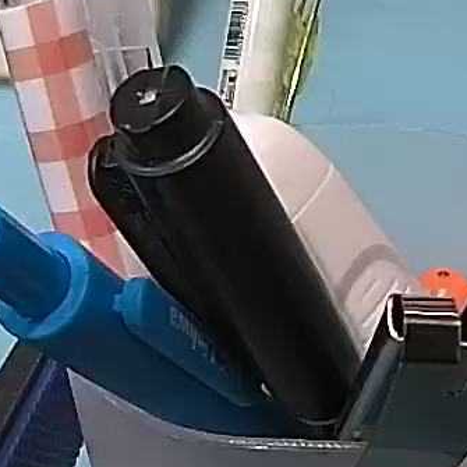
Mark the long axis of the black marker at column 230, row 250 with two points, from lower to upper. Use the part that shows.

column 350, row 412 and column 116, row 84

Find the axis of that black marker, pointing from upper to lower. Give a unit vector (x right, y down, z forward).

(0.51, 0.73, 0.46)

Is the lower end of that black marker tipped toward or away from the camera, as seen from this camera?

away from the camera

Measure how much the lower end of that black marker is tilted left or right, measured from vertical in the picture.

36° right

